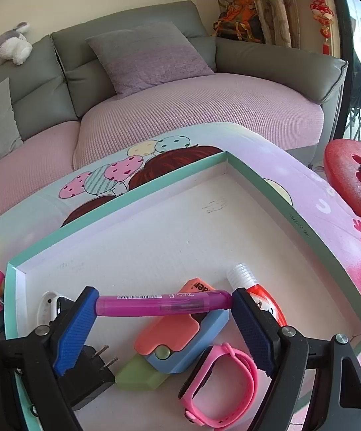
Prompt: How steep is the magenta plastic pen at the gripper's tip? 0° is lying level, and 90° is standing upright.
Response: 17°

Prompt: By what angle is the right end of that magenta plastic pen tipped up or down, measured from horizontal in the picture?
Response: 4° up

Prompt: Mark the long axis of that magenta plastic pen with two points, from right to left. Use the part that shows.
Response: (231,298) and (95,307)

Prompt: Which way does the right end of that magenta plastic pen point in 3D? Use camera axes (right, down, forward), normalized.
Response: [0.98, -0.01, 0.20]

